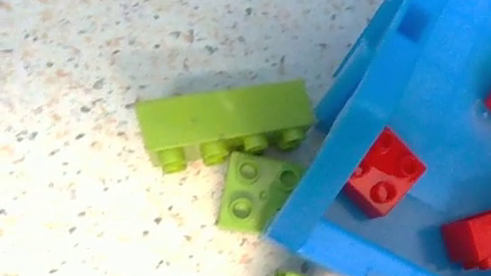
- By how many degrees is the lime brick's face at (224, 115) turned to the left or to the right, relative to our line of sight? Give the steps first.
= Normal (right, down, forward): (0.08, -0.23, -0.97)
Result: right by 3 deg
